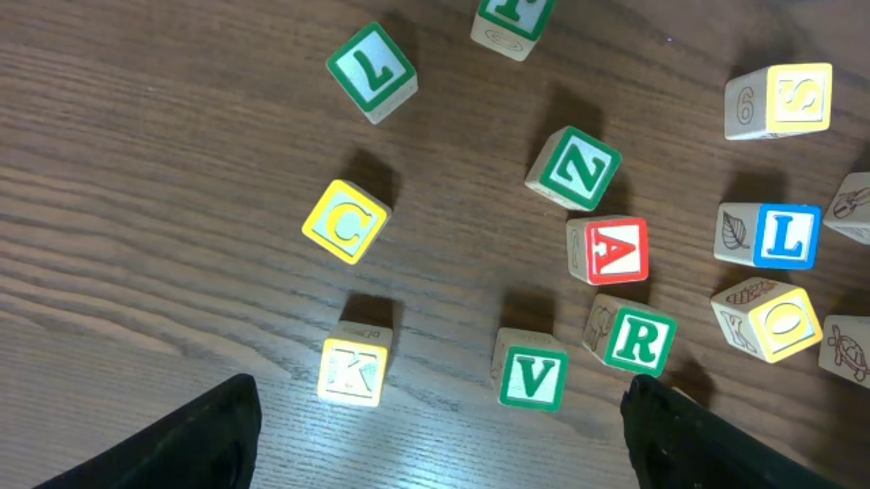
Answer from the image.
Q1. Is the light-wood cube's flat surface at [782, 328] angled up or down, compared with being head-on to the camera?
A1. down

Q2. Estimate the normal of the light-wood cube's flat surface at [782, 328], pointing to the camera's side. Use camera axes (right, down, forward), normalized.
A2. (0.00, 0.09, -1.00)

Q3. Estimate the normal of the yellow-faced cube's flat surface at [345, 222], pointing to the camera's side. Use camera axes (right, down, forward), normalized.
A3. (0.02, 0.10, -0.99)

